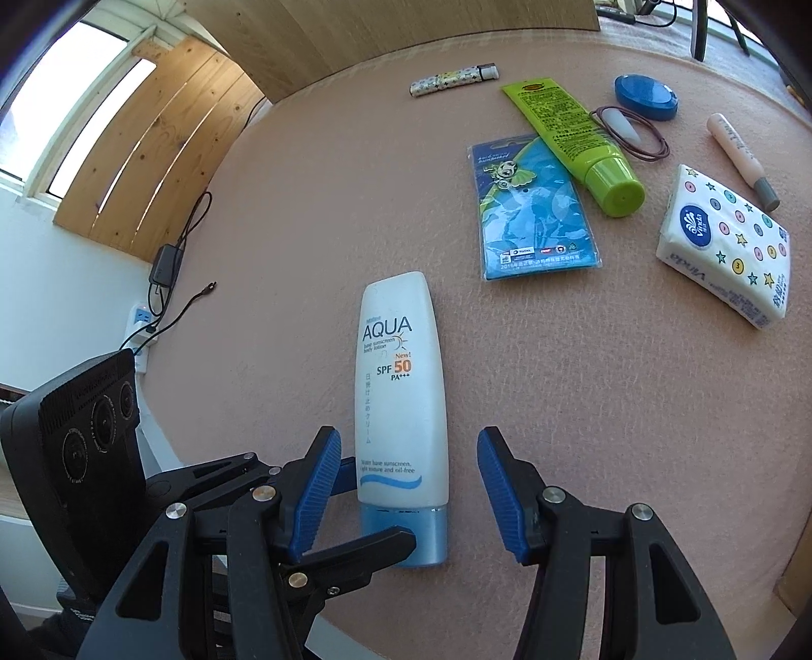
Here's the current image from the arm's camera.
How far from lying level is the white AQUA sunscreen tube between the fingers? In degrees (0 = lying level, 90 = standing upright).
1 degree
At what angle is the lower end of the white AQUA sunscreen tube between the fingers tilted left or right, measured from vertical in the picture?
2 degrees right
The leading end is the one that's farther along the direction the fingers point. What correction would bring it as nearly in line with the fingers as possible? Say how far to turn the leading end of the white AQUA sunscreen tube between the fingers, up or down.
turn it 60 degrees down
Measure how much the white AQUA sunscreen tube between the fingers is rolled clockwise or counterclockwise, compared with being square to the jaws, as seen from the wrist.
3 degrees counterclockwise
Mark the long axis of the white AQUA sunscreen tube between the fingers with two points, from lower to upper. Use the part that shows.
(407, 567) and (395, 272)
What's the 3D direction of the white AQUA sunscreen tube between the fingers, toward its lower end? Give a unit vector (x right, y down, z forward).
(0.04, 0.94, -0.33)
